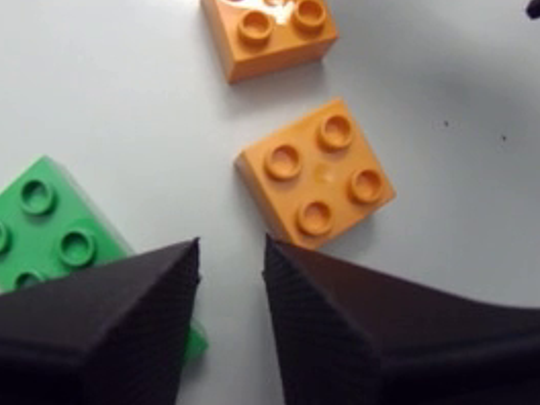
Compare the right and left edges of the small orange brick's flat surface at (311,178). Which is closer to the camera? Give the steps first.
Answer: Normal (right, down, forward): (0.16, -0.08, -0.98)
Result: left
